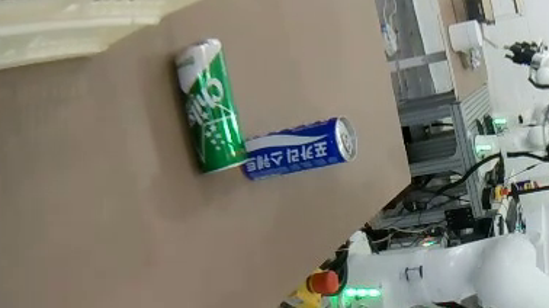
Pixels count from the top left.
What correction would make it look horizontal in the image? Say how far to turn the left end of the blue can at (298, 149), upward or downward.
Turn it 12° up
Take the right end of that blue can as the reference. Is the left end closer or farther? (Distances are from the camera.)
Farther
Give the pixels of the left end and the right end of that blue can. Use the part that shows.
(242, 161) and (356, 137)
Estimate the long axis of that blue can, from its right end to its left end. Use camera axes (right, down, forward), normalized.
x=-0.86, y=0.17, z=0.47
